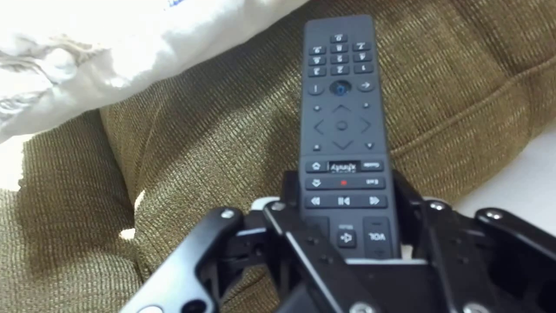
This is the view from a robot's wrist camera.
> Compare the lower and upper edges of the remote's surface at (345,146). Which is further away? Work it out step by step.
Normal (right, down, forward): [-0.16, -0.47, -0.87]
Result: Upper
